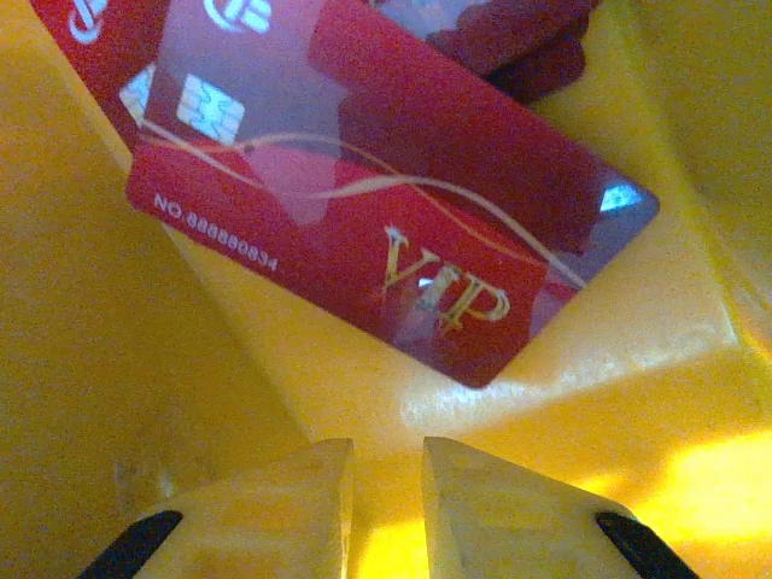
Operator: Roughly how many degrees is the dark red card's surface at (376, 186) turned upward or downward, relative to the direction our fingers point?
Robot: 2 deg down
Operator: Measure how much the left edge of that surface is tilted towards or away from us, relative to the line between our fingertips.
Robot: 7 deg away
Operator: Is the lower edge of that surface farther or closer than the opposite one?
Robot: farther
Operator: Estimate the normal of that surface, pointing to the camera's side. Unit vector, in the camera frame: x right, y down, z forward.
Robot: [-0.13, 0.47, -0.87]
